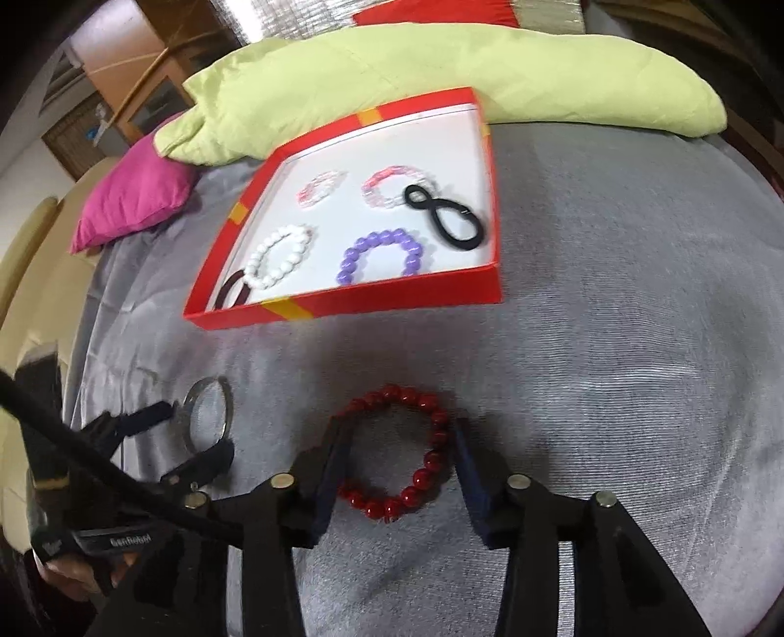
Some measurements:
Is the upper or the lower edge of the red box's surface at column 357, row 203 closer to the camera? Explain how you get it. Normal (right, down, forward): [-0.37, -0.48, -0.80]
Result: lower
